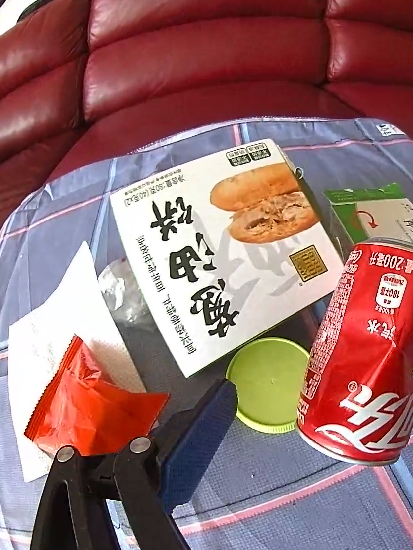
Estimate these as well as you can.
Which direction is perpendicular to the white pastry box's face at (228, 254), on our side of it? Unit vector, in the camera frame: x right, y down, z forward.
[0.02, -0.26, -0.96]
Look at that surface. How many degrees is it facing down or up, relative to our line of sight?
19 deg up
